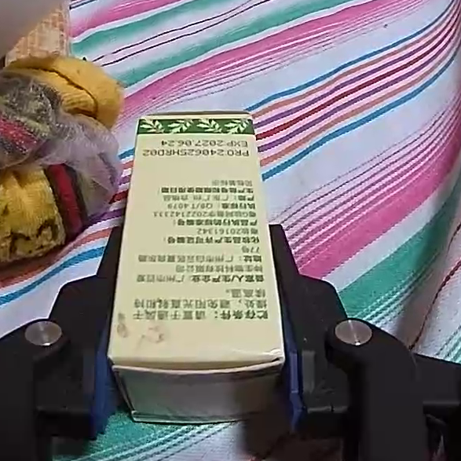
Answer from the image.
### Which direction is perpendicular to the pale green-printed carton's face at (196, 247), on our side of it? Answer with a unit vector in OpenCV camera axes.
x=0.01, y=-0.63, z=-0.77

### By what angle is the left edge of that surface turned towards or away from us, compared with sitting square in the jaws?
away from us by 3 degrees

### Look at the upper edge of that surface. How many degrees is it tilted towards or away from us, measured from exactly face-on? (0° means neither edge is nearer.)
away from us by 37 degrees

